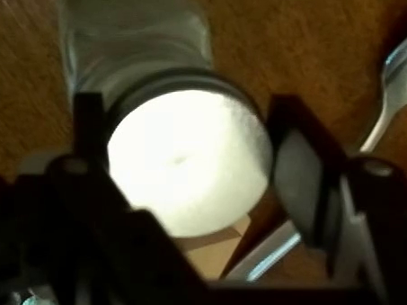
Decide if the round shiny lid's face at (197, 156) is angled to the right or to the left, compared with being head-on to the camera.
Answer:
to the right
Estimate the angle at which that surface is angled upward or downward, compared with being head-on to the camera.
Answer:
25° downward
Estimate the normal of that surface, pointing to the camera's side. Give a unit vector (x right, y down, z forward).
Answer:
(0.23, 0.40, -0.89)
